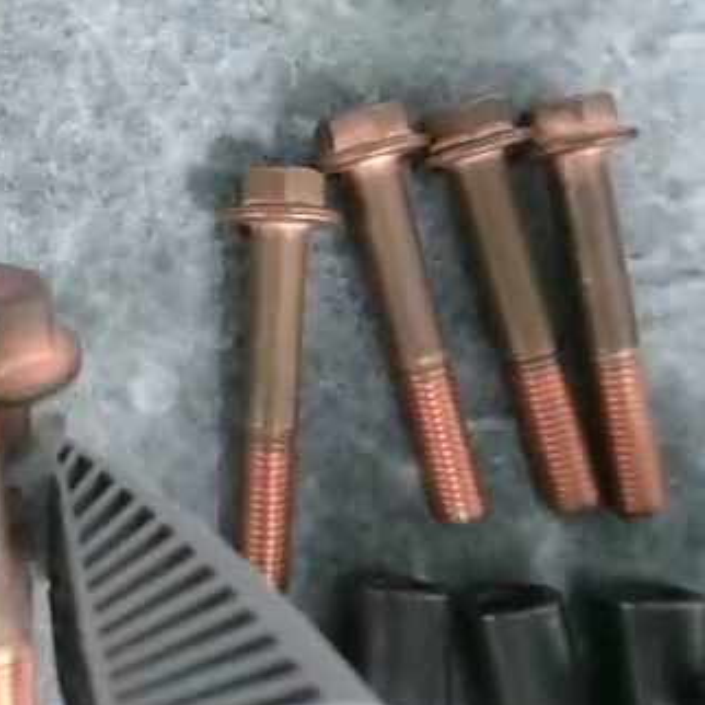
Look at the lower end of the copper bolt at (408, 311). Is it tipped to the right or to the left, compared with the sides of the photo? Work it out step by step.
Ends: lower (460, 522); upper (359, 107)
Result: to the right
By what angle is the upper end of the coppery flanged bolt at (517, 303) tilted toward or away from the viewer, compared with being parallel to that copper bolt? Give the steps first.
Ends: upper (463, 104); lower (574, 510)
Axis, lower to upper (right, down, forward): x=-0.24, y=-0.96, z=-0.12
Other ends: upper (359, 107); lower (460, 522)
Other axis, lower to upper: x=-0.22, y=-0.97, z=-0.10
Result: 1 degree toward the viewer
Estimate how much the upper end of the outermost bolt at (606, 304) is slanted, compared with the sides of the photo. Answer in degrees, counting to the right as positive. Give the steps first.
Ends: upper (568, 98); lower (644, 515)
Result: -10
